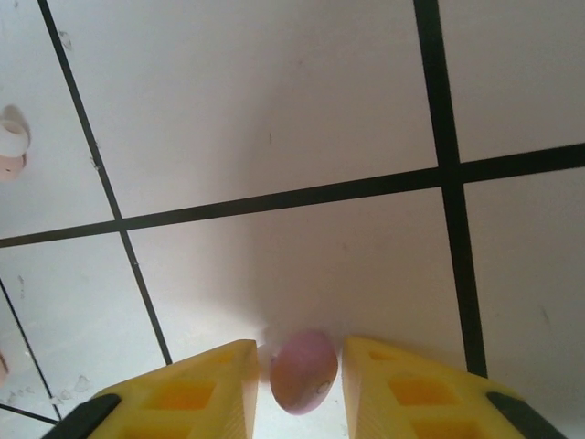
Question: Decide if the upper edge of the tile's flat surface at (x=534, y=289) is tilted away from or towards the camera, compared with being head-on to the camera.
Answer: Towards.

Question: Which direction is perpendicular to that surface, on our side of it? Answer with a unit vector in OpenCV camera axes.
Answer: (-0.44, 0.29, -0.85)

